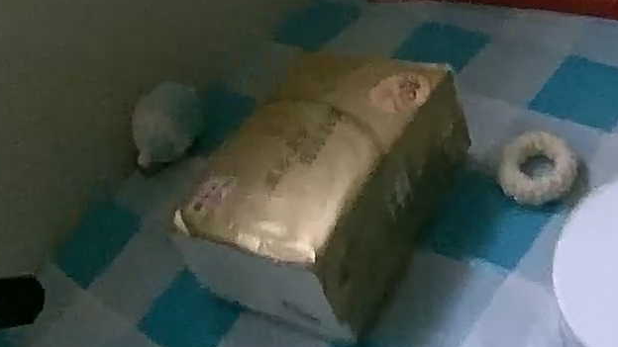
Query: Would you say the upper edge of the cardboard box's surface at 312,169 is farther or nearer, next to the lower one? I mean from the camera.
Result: Farther
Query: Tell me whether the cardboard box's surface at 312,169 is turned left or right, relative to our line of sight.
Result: Left
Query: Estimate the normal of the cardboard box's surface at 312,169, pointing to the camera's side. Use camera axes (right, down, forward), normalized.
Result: [-0.33, -0.67, -0.67]
